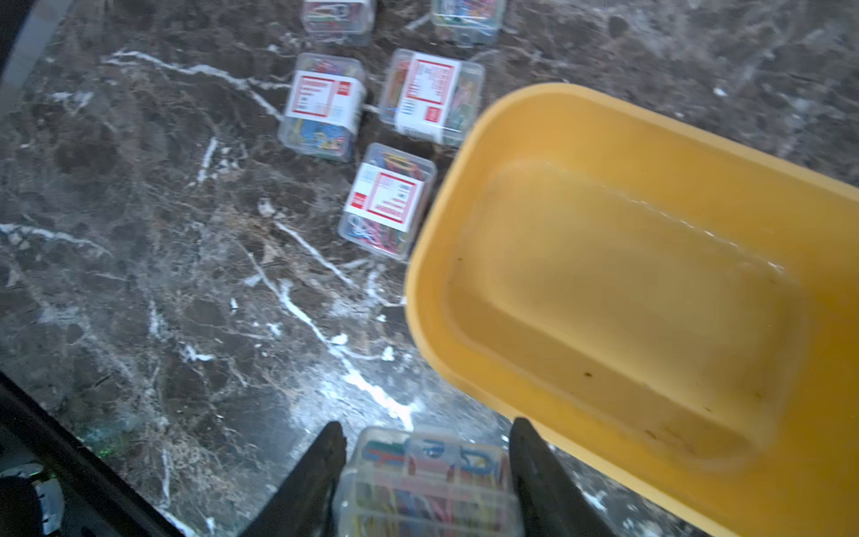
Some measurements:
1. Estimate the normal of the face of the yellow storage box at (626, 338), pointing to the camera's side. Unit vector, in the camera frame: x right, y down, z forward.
[-0.11, -0.11, -0.99]
